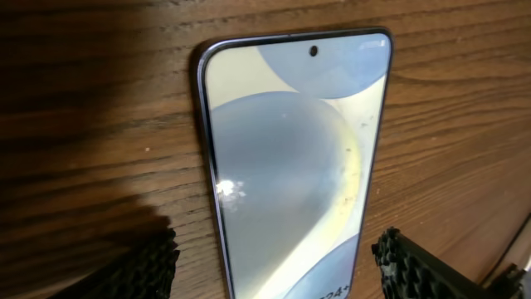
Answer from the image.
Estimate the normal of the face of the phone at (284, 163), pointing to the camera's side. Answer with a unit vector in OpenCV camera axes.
(0.47, 0.39, -0.79)

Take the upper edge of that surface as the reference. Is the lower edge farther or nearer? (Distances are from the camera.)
farther

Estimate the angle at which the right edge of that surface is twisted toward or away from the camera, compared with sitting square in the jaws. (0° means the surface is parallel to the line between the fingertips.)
away from the camera by 28 deg

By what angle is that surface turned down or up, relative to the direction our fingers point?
0 deg

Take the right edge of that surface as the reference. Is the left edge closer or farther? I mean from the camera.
closer

